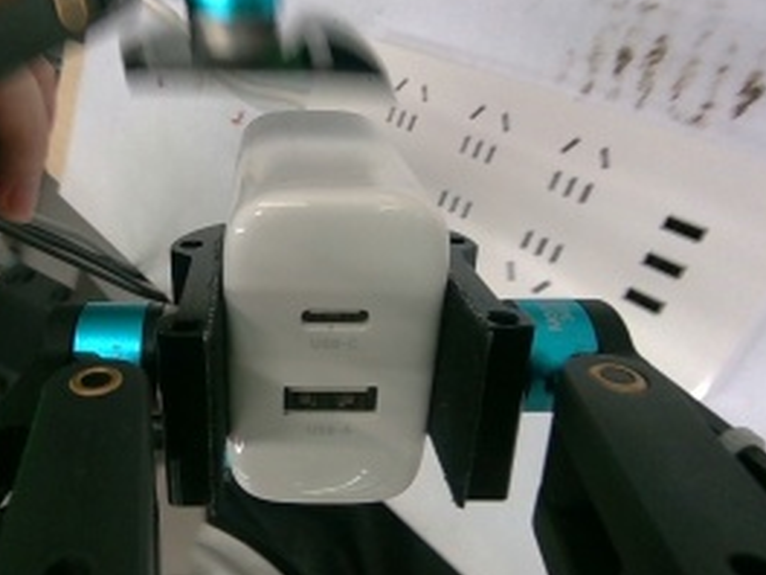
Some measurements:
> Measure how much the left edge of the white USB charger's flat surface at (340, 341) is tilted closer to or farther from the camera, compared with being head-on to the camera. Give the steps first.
Normal (right, down, forward): [0.17, 0.39, -0.91]
Result: closer by 7°
